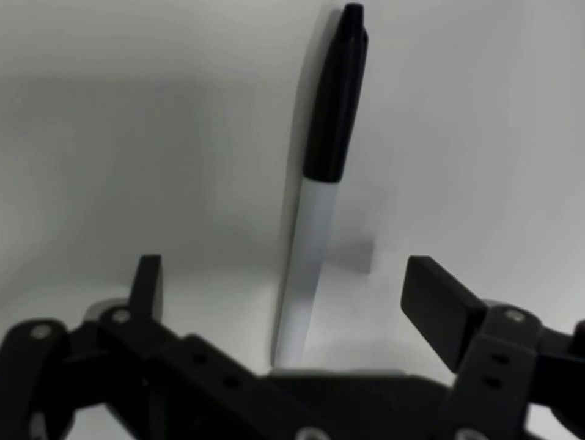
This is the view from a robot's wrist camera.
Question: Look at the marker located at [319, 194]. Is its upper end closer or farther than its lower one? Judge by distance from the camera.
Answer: closer

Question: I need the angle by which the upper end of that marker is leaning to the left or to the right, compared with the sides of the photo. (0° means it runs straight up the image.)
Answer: right by 11 degrees

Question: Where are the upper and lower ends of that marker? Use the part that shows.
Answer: [355, 3] and [286, 369]

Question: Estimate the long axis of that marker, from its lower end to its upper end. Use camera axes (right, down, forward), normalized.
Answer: [0.14, -0.90, -0.41]

